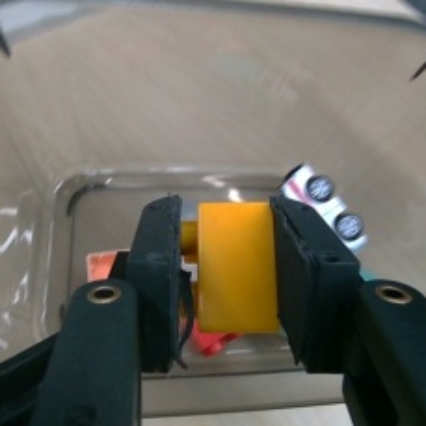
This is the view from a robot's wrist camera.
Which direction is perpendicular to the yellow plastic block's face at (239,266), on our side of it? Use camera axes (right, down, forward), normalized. (0.00, -0.23, -0.97)
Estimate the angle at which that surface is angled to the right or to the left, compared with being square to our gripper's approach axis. To the left by 4 degrees
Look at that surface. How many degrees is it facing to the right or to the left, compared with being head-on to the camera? To the right by 4 degrees
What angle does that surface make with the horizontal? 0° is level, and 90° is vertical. 15 degrees
